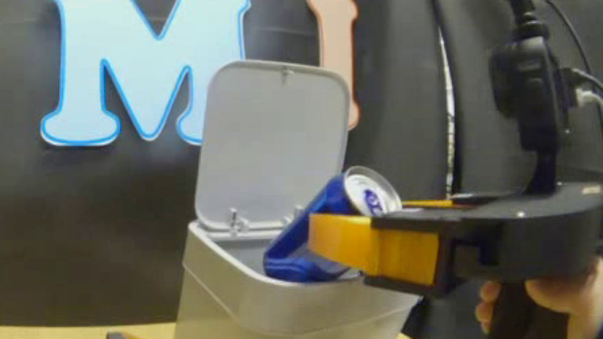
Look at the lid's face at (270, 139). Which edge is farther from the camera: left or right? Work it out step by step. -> Normal (right, down, forward): x=0.57, y=0.19, z=-0.80
Result: the right edge
